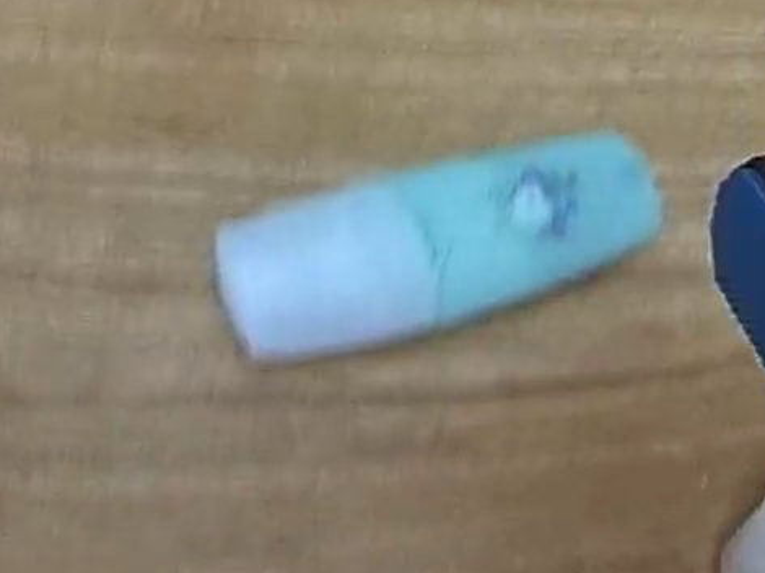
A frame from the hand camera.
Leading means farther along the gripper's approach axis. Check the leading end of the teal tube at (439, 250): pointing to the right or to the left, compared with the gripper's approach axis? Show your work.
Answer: Ends: right (656, 182); left (219, 304)
Axis, left to right (right, down, forward): x=0.92, y=-0.25, z=0.32
Fingers: x=-0.08, y=-0.62, z=0.78
Result: To the right
